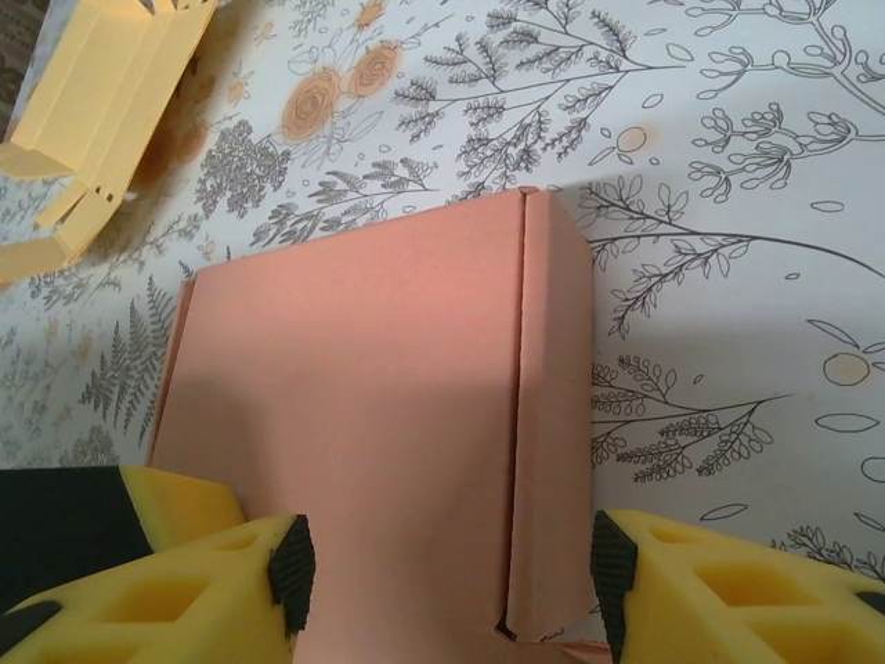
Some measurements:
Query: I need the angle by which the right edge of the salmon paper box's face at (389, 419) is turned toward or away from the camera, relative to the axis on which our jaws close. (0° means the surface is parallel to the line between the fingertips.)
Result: 32 degrees toward the camera
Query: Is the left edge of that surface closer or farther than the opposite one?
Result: farther
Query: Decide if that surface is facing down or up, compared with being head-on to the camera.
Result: up
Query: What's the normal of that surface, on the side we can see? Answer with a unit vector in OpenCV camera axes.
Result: x=-0.54, y=-0.27, z=-0.80
